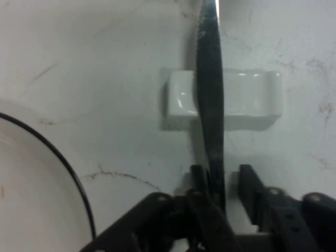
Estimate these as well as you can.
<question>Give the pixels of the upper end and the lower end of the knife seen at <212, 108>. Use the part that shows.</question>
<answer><206, 0> and <219, 212></answer>
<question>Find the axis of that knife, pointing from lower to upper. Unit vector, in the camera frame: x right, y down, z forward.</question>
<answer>(-0.05, -0.99, 0.10)</answer>
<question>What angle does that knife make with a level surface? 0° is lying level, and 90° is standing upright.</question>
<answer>7 deg.</answer>
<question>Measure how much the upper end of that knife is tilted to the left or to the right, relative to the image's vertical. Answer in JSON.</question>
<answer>{"direction": "left", "degrees": 3}</answer>
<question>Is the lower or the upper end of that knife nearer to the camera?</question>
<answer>Lower.</answer>
